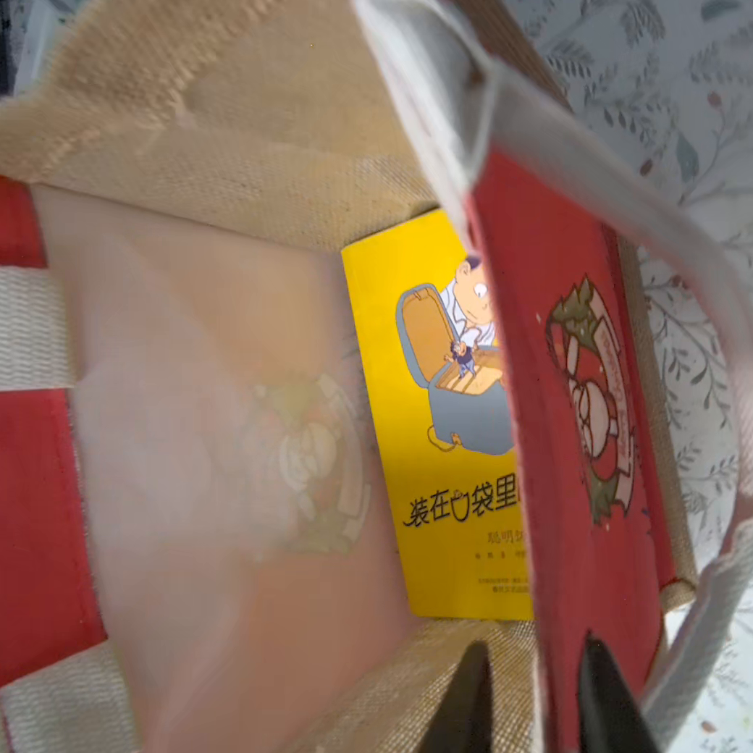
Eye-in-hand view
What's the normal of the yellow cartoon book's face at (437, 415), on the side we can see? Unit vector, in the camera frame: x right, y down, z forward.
(-0.62, 0.08, -0.78)

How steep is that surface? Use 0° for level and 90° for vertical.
5°

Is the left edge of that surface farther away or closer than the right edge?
Farther away

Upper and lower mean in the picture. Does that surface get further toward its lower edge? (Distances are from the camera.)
Yes

